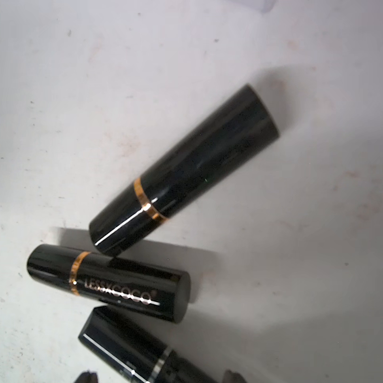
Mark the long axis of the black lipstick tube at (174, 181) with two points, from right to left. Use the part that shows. (266, 108) and (94, 245)
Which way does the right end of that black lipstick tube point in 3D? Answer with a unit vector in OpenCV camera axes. [0.80, -0.55, -0.25]
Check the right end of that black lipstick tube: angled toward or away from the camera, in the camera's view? toward
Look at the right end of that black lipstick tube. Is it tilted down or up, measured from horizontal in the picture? up
